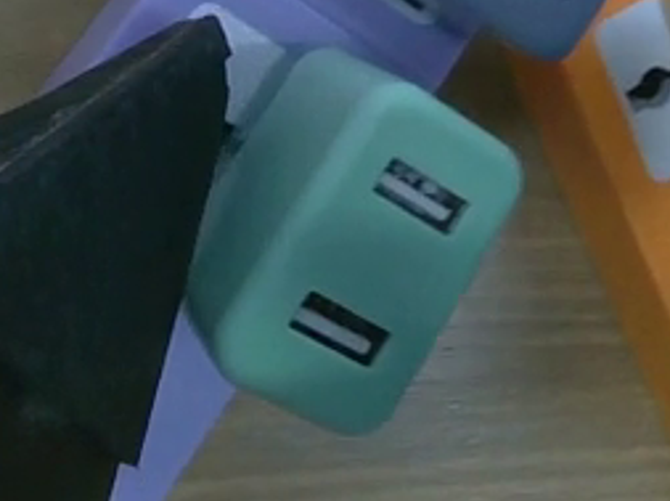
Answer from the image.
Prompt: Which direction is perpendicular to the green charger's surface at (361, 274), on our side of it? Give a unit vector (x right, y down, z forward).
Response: (0.23, 0.31, -0.92)

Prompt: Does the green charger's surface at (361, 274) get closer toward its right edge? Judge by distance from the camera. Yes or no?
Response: no

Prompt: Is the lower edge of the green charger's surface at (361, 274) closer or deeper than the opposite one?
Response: deeper

